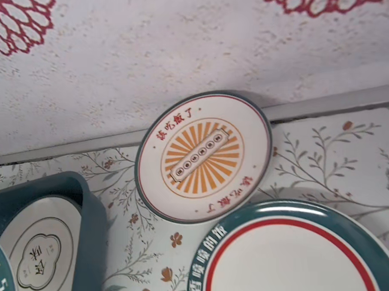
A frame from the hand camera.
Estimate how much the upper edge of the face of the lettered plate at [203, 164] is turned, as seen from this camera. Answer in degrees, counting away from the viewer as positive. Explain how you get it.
Normal (right, down, forward): x=-0.35, y=-0.52, z=-0.78
Result: 30
